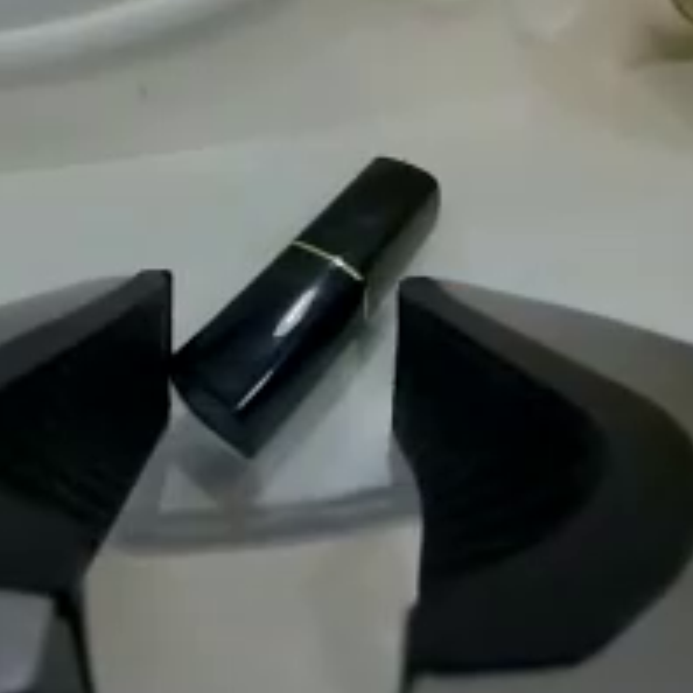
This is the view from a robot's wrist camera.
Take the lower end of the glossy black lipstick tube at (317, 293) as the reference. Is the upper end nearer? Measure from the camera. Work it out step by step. Ends: upper (418, 168); lower (203, 421)
Axis, lower to upper (right, down, forward): (0.55, -0.73, 0.40)
Result: No.
